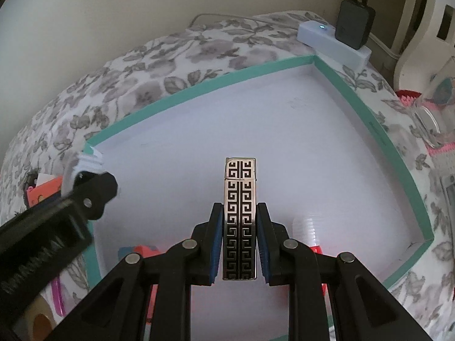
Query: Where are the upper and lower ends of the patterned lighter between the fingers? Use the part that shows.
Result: (239, 157) and (240, 280)
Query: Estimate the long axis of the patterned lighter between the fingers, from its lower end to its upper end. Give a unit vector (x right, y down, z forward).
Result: [0.01, -0.95, 0.32]
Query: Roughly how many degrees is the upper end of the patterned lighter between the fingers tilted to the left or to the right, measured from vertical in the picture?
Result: 1° left
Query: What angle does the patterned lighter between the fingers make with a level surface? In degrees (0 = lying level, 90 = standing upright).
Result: 4°
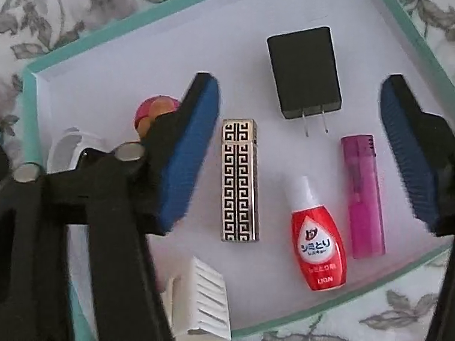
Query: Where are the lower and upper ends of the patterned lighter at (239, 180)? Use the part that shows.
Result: (241, 242) and (238, 118)
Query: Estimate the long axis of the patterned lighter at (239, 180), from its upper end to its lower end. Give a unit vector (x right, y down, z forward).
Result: [0.00, 0.99, -0.12]
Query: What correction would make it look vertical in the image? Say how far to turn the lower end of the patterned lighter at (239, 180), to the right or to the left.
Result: Turn it 2° left
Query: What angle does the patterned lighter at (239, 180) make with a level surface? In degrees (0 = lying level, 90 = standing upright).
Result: 0°
